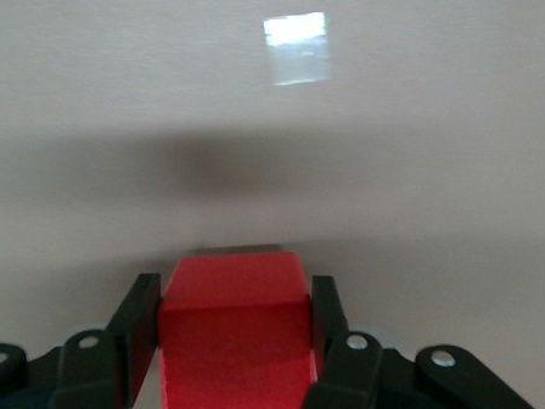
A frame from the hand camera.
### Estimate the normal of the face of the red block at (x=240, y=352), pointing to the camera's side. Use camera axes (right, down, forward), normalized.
(0.06, 0.20, -0.98)

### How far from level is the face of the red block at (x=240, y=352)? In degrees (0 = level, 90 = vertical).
3 deg

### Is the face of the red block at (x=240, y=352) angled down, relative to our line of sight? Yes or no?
Yes

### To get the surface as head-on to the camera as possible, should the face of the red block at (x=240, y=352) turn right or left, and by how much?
0 deg

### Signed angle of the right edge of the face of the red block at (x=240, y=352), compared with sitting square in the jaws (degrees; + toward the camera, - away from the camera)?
-2

